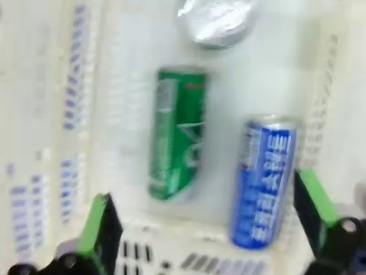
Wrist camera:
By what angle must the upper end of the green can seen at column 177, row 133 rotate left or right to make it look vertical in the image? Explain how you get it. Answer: Ends: upper column 185, row 67; lower column 170, row 200
Result: turn it 7 degrees left
